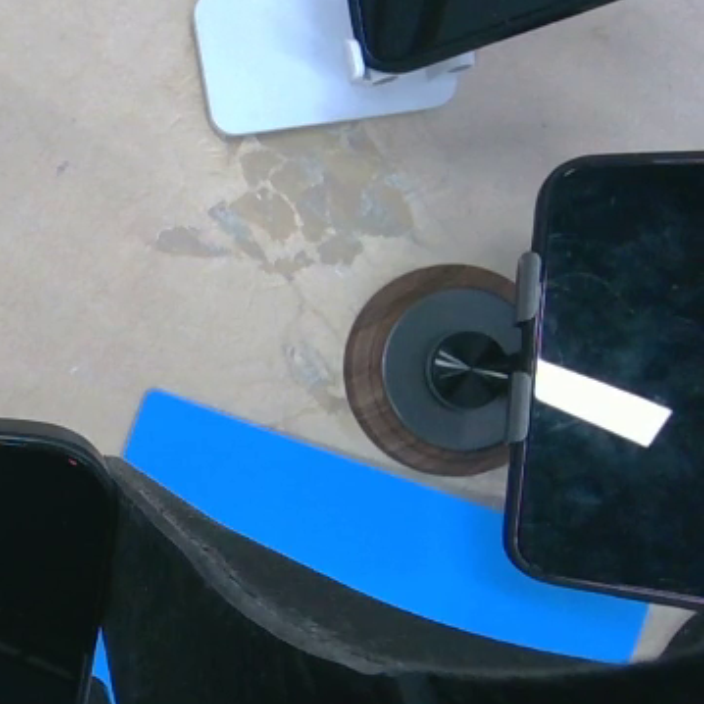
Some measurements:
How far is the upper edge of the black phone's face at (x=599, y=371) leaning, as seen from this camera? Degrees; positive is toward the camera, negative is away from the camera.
-5
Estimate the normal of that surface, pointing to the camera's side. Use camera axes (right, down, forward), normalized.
[0.02, -0.11, -0.99]
